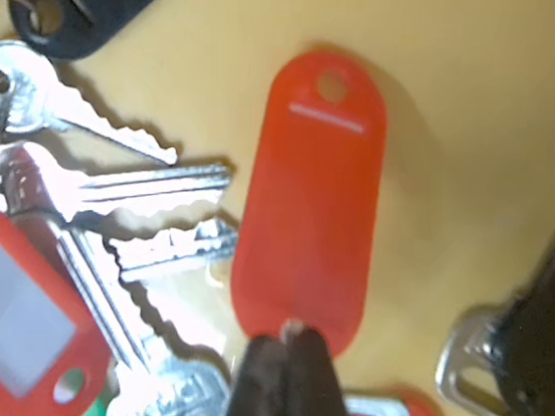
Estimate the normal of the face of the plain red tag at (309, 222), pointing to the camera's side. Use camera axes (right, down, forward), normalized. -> (0.03, 0.11, -0.99)
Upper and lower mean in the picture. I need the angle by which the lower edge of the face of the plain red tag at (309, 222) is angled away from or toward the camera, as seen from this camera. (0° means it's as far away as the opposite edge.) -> 7° away
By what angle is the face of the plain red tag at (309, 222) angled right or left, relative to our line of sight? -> 5° right
